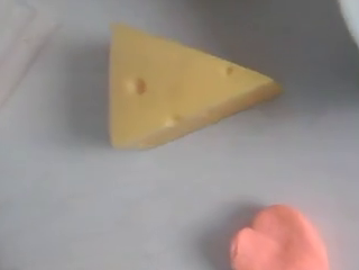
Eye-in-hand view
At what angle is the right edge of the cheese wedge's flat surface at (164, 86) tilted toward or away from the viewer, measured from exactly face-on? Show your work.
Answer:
Normal (right, down, forward): x=-0.29, y=-0.04, z=-0.96
Result: 18° toward
